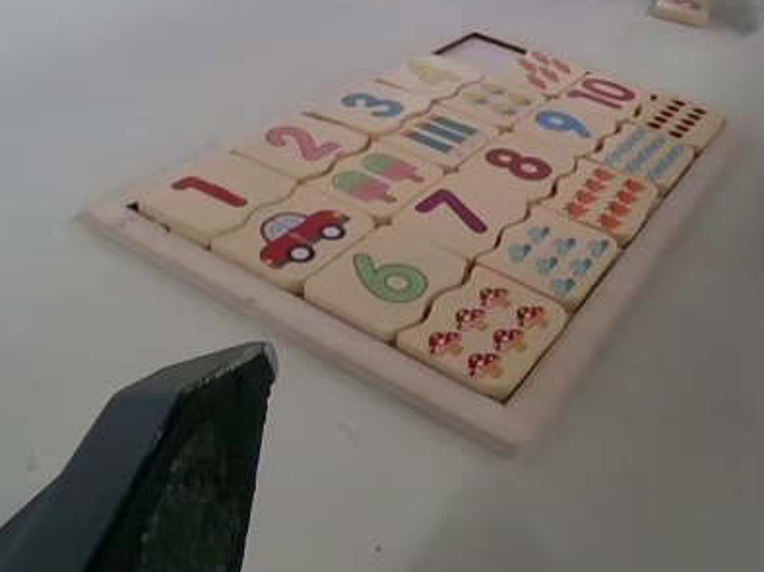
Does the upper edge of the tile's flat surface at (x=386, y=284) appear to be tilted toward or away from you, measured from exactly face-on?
Away
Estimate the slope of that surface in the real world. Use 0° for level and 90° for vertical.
1 degree
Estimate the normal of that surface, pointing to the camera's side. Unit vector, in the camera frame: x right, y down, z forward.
(0.09, -0.77, -0.64)
